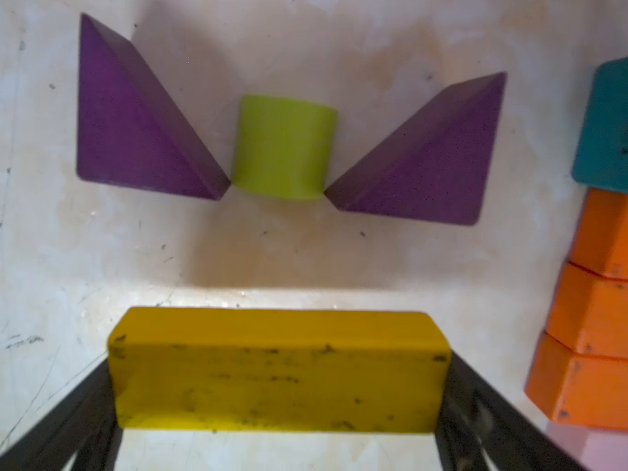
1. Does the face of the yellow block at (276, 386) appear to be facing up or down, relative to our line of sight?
Down.
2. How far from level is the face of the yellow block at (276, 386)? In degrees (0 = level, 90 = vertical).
4 degrees.
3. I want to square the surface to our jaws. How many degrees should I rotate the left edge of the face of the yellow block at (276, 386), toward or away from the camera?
Turn it 1 degree away from the camera.
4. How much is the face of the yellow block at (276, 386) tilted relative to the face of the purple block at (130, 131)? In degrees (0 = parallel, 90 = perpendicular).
2 degrees.
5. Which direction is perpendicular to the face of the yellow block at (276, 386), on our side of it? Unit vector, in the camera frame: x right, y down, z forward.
x=0.16, y=0.33, z=-0.93
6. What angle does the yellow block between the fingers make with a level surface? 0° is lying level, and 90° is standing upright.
0 degrees.
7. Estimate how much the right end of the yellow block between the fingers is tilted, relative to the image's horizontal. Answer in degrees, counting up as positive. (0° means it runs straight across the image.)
0
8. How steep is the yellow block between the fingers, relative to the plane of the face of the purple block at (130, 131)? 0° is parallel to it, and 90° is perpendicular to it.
0 degrees.
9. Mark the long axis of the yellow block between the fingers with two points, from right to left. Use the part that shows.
(455, 373) and (101, 373)
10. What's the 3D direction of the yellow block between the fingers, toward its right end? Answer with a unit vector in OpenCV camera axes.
x=0.99, y=0.00, z=0.17
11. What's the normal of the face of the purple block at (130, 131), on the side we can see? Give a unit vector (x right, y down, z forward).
x=0.17, y=0.30, z=-0.94
